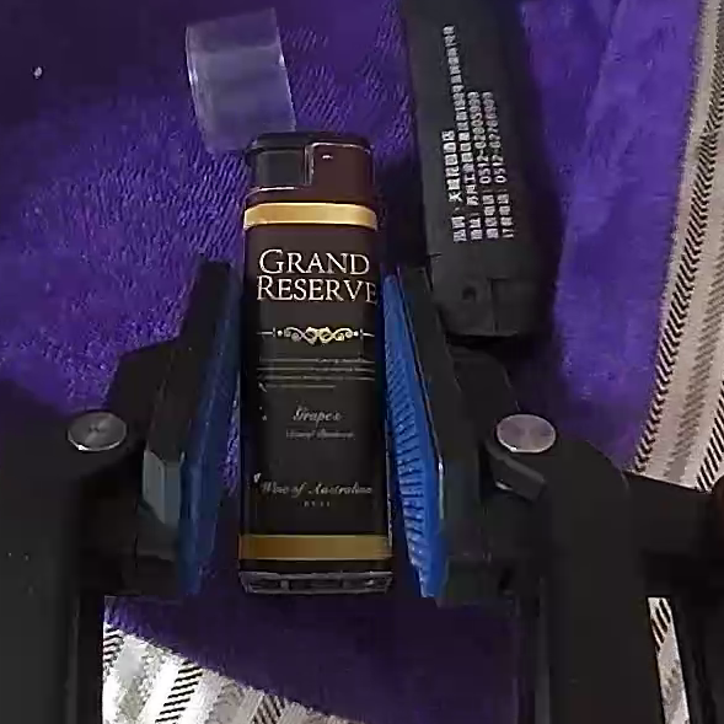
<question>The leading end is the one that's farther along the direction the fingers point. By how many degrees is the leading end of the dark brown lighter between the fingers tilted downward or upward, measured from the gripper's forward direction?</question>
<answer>up by 44 deg</answer>
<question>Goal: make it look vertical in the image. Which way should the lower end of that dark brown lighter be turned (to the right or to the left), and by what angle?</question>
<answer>turn it left by 1 deg</answer>
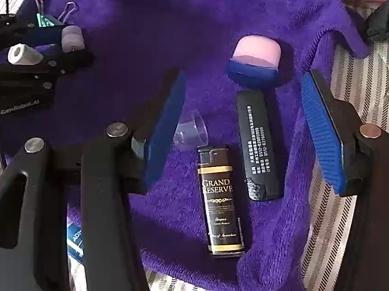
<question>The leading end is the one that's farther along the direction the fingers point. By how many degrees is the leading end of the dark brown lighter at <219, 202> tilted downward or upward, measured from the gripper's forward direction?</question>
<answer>up by 36 deg</answer>
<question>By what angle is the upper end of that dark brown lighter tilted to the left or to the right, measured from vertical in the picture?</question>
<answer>left by 8 deg</answer>
